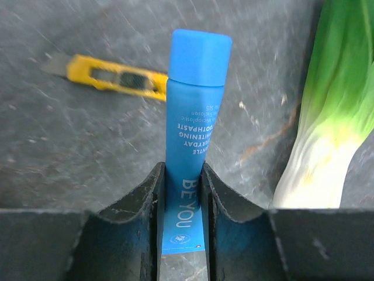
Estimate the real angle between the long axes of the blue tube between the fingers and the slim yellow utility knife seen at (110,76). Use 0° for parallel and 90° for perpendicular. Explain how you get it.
Ends: lower (177,248); upper (200,31)
Axis, upper to lower (right, down, forward): x=-0.09, y=0.87, z=0.49
Other ends: right (167,89); left (41,60)
Other axis, left to right: x=0.97, y=0.20, z=0.12
Result: 82 degrees.
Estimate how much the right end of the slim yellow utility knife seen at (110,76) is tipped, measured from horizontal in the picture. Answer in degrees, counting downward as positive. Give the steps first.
Ends: right (167,89); left (41,60)
Result: 13
